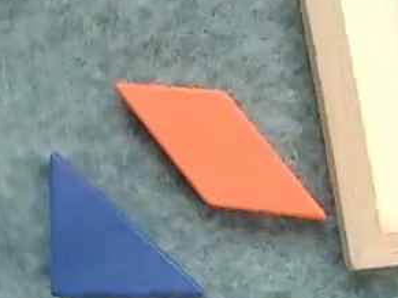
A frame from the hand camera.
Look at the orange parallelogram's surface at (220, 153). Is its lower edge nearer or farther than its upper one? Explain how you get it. Normal (right, down, forward): [0.01, -0.20, -0.98]
Result: nearer
